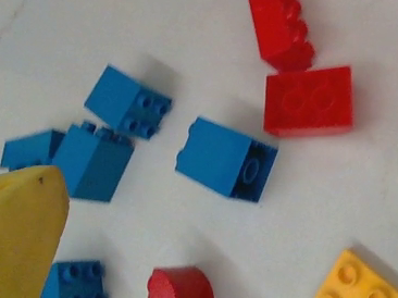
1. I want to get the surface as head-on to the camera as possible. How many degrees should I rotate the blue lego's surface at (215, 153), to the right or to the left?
Turn it 33° right
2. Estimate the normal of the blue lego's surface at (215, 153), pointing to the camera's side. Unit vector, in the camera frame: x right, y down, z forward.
(-0.57, -0.20, -0.80)
